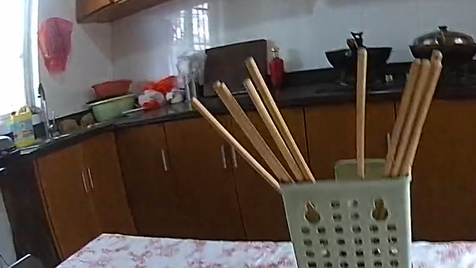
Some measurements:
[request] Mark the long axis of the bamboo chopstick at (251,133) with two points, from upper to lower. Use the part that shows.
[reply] (216,82) and (288,183)
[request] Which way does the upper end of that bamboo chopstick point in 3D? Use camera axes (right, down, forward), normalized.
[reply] x=-0.58, y=-0.75, z=-0.31
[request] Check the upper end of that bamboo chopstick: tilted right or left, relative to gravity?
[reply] Left.
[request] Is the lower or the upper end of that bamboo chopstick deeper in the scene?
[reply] The lower end.
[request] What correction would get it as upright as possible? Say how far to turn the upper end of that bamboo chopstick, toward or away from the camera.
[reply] Turn it 14° away from the camera.
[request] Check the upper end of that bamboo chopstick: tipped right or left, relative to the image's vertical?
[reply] Left.
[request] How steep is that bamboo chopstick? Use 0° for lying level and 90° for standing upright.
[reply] 60°.
